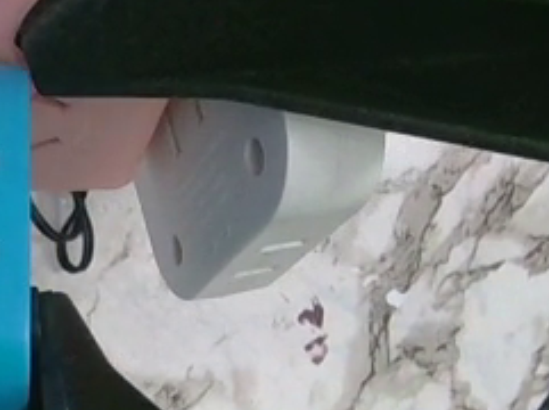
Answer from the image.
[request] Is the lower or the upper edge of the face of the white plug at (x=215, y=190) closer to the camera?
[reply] Upper
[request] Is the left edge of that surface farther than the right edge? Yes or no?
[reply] Yes
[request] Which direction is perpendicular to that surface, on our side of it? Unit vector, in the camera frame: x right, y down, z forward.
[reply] [-0.83, 0.16, -0.53]
